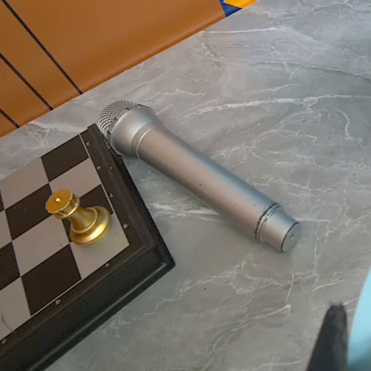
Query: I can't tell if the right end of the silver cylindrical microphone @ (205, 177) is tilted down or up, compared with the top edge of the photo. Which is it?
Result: down
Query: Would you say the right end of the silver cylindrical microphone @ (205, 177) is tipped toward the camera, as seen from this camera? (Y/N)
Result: Y
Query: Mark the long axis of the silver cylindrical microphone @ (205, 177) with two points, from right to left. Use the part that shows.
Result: (295, 240) and (105, 107)
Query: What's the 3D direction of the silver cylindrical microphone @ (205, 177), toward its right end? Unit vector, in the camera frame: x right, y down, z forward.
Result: x=0.64, y=0.48, z=-0.60
